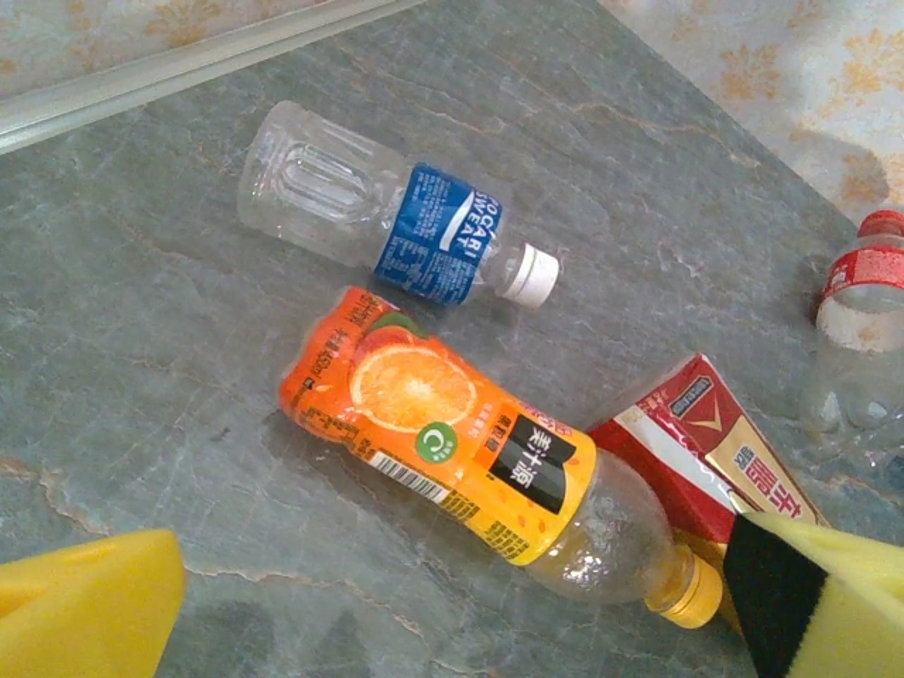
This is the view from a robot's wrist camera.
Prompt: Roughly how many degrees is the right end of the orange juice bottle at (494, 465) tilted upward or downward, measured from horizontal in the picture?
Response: Downward by 35 degrees

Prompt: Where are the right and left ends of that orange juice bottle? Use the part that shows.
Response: (712, 617) and (307, 335)

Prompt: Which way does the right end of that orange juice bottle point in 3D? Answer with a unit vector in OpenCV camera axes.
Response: [0.81, 0.58, 0.06]

